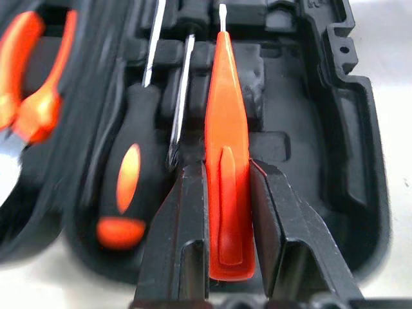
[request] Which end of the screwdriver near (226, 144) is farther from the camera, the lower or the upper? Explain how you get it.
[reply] Ends: upper (222, 4); lower (230, 280)
Axis, lower to upper (right, down, forward): (0.00, -0.95, 0.32)
Result: upper
